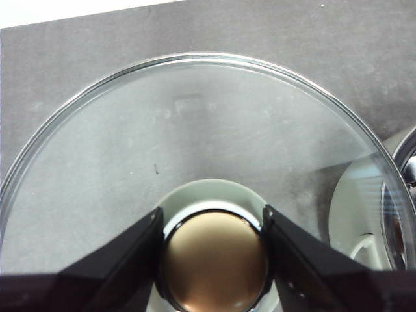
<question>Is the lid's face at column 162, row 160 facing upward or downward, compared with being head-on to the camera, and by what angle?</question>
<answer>upward by 18 degrees</answer>
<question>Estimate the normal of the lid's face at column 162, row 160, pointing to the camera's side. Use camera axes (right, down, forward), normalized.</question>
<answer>(-0.02, -0.31, -0.95)</answer>
